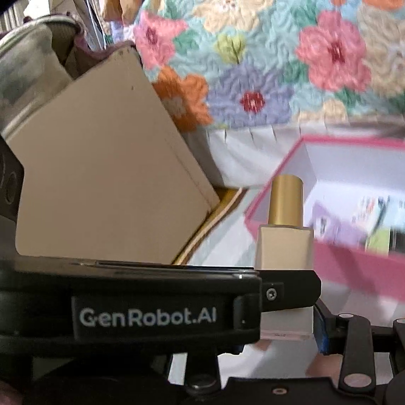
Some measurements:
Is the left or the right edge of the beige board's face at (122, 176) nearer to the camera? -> The left edge
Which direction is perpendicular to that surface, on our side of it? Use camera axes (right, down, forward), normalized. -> (0.62, 0.14, -0.77)
